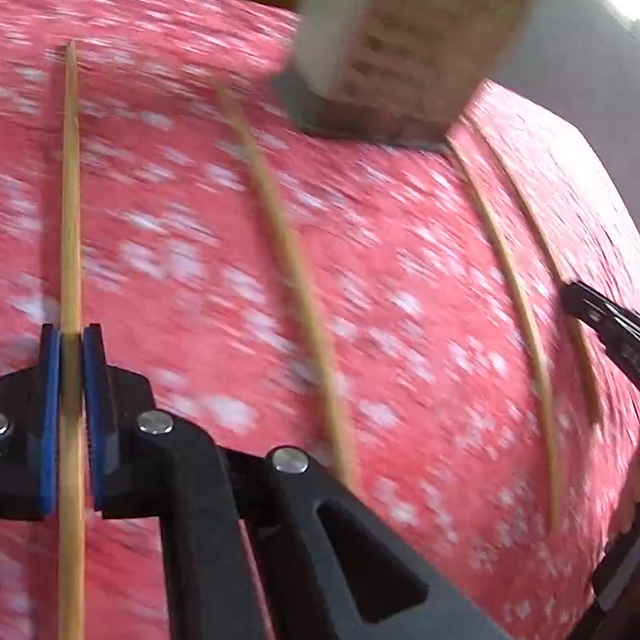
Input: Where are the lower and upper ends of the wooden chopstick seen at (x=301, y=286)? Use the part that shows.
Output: (x=349, y=496) and (x=220, y=84)
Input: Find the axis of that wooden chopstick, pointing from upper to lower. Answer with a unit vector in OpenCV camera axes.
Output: (0.30, 0.89, -0.33)
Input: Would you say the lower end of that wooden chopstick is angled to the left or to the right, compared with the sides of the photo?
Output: Right
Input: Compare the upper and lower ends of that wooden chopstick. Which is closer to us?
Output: Lower
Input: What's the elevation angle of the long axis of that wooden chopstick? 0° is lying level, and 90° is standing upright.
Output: 1°
